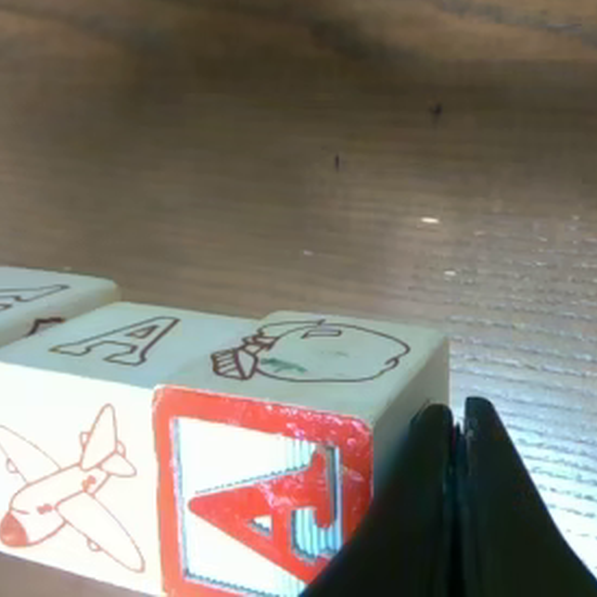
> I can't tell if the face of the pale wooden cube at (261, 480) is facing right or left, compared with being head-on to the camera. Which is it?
left
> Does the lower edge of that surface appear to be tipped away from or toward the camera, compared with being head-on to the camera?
away from the camera
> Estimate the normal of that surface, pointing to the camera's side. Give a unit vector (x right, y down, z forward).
[-0.43, 0.26, -0.86]
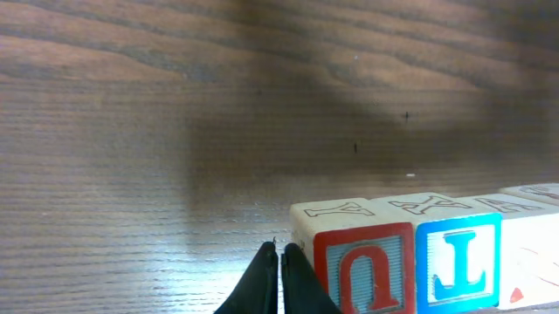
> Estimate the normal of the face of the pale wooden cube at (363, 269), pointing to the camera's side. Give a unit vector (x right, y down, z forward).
[0.15, 0.07, -0.99]
